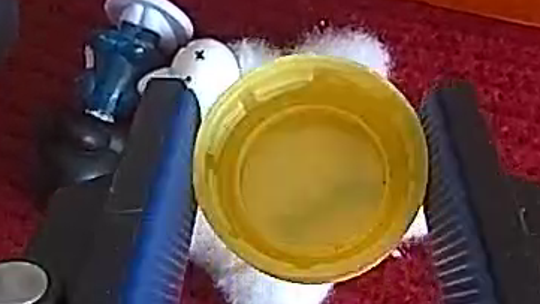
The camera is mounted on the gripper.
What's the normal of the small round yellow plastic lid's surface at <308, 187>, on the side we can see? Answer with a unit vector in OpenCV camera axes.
x=-0.20, y=-0.16, z=-0.97
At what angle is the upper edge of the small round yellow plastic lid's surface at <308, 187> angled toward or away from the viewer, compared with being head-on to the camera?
Away from the viewer by 7 deg
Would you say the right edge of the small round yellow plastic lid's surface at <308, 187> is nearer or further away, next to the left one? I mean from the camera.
Nearer
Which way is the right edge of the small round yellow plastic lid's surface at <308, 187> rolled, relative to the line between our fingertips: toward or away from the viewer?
Toward the viewer
